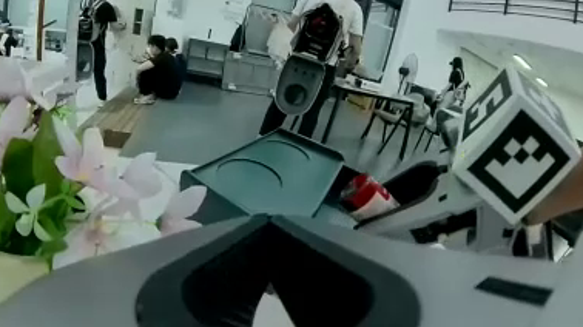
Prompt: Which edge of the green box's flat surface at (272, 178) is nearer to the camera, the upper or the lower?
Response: lower

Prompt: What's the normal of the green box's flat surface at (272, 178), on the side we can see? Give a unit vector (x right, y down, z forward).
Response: (0.28, -0.82, -0.49)

